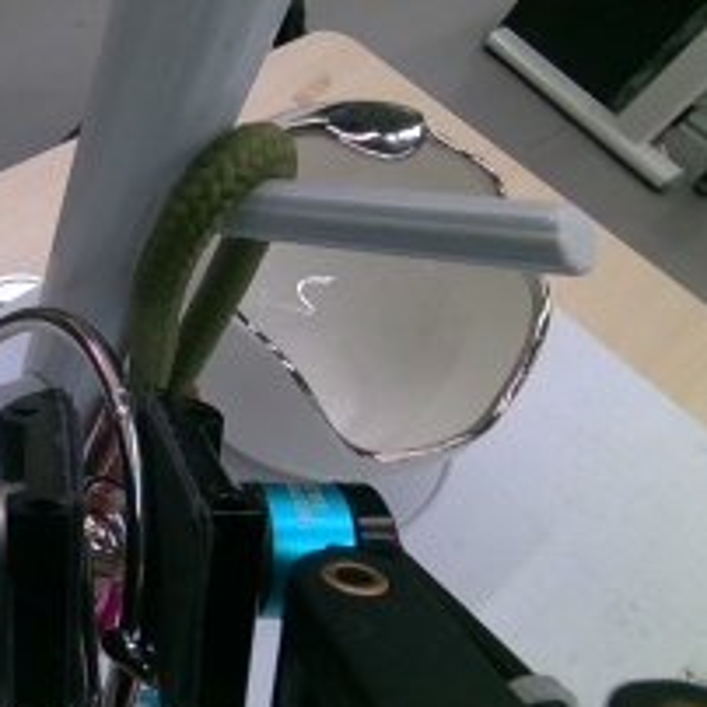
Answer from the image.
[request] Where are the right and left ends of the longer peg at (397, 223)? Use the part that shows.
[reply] (599, 244) and (225, 205)
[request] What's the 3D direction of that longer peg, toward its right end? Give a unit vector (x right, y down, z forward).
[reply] [0.85, 0.24, -0.47]
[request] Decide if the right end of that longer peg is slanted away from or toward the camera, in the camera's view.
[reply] toward the camera
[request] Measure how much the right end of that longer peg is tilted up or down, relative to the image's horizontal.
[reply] 6° down
